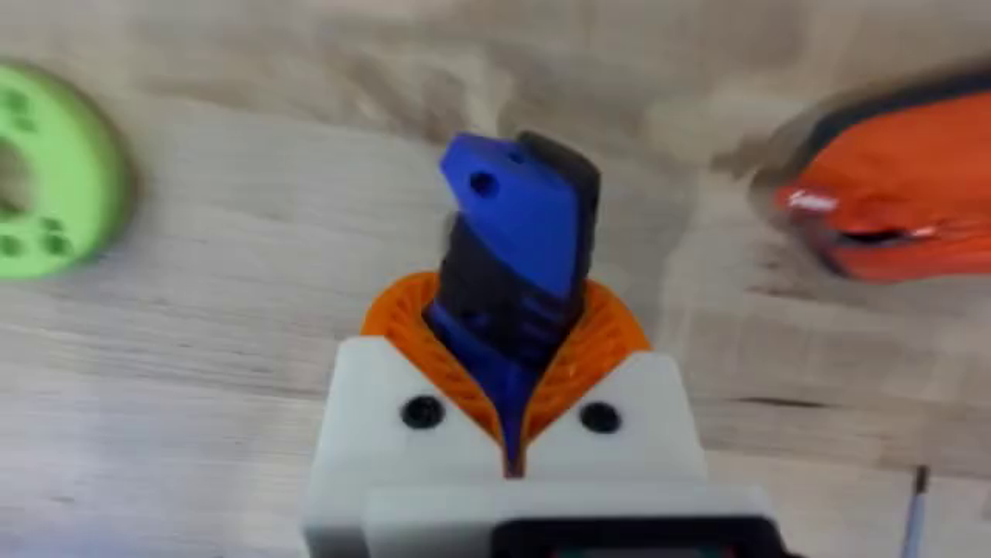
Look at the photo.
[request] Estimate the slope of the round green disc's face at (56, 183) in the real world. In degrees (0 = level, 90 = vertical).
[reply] 1 deg
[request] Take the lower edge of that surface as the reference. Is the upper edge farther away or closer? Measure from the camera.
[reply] closer
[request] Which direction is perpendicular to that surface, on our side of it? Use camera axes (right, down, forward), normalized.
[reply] (0.05, 0.33, -0.94)
